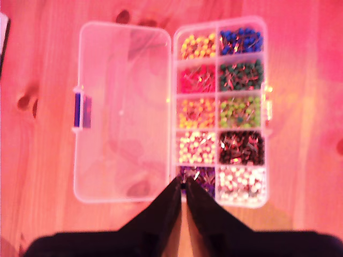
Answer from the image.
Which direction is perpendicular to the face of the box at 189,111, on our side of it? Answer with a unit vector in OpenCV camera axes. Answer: x=-0.40, y=-0.08, z=-0.92
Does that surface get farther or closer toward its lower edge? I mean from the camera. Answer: closer
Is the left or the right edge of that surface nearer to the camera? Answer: the right edge
